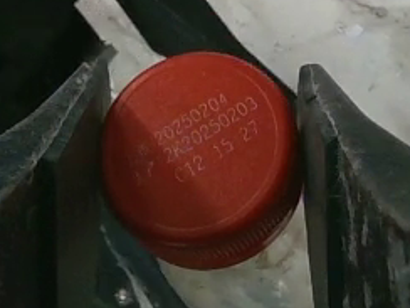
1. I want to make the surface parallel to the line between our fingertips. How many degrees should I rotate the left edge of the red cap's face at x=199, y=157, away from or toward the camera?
turn it 7 degrees toward the camera
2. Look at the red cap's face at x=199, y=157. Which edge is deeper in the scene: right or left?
left
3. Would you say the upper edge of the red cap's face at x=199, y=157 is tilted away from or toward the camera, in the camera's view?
away
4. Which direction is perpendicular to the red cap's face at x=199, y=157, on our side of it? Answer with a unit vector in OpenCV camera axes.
x=-0.19, y=-0.33, z=-0.92
